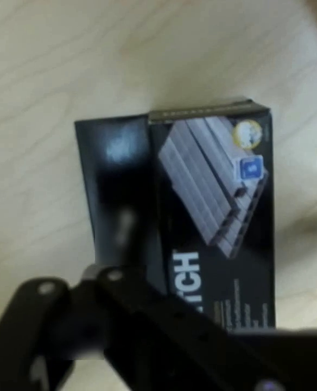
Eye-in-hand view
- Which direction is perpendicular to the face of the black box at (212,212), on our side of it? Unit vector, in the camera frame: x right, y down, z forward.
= [0.01, 0.32, -0.95]
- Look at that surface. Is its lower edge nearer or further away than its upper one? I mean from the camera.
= Further away
